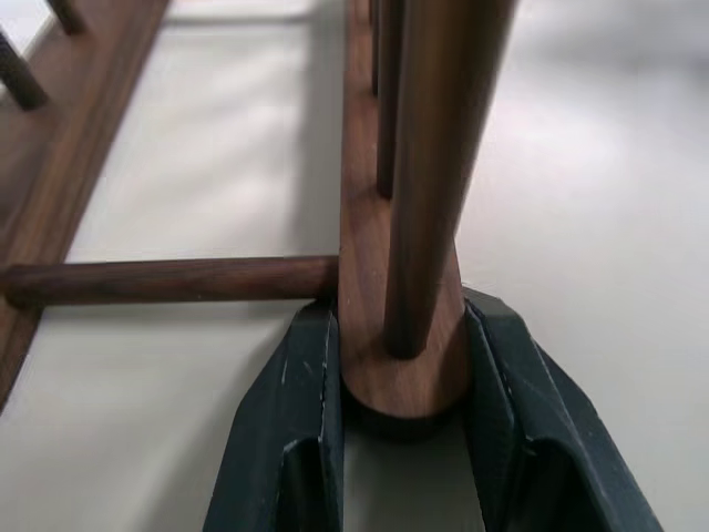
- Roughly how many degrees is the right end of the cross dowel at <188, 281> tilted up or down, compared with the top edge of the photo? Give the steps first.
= Ends: right <338, 278>; left <0, 286>
Result: 1 degree up
